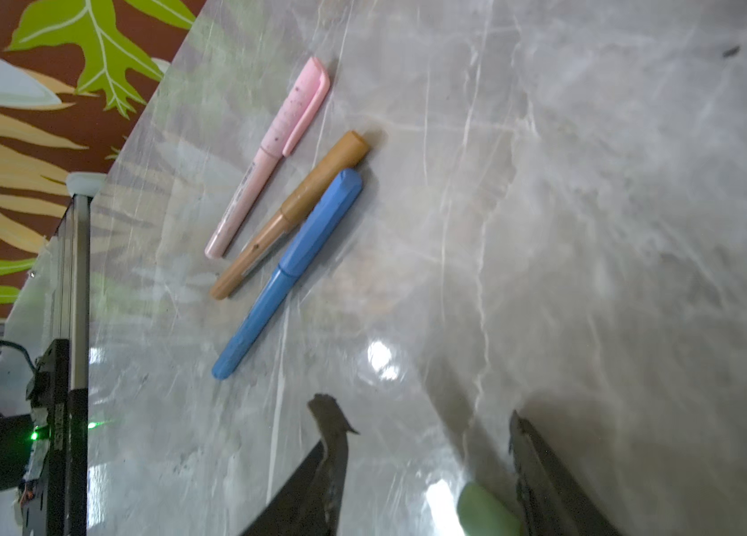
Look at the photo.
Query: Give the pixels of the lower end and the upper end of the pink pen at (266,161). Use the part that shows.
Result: (208,257) and (324,65)
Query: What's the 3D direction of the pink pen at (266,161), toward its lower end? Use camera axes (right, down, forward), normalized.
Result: (-0.59, 0.72, 0.37)
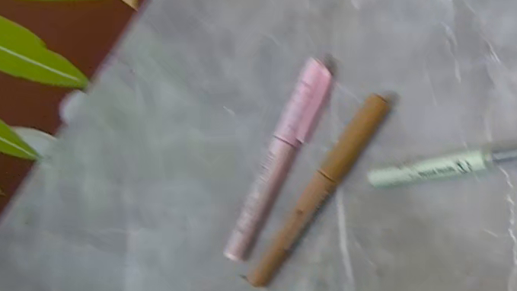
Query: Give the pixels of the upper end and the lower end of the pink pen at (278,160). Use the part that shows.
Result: (323,63) and (232,259)
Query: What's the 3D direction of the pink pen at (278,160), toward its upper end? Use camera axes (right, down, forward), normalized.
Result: (0.43, -0.90, 0.05)
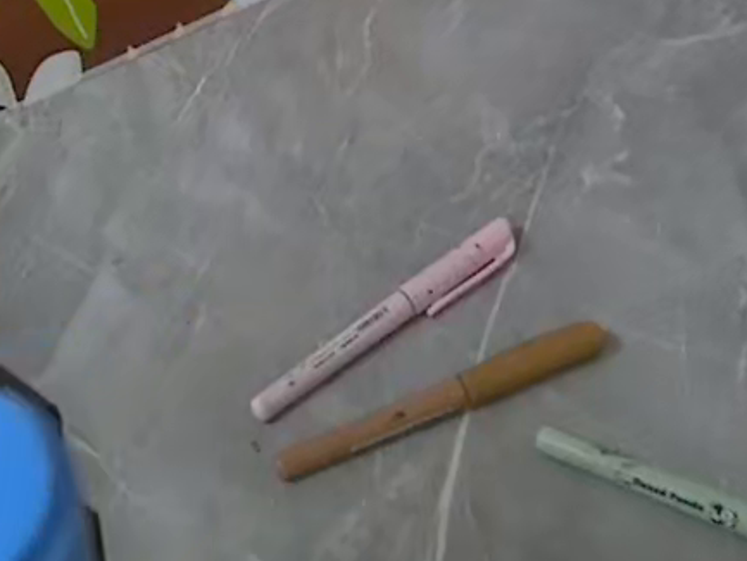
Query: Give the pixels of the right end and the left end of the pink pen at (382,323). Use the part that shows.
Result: (517,231) and (252,412)
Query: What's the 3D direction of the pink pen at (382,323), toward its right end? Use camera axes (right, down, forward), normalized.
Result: (0.80, -0.52, 0.31)
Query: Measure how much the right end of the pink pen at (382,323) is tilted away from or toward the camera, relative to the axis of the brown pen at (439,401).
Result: away by 9°
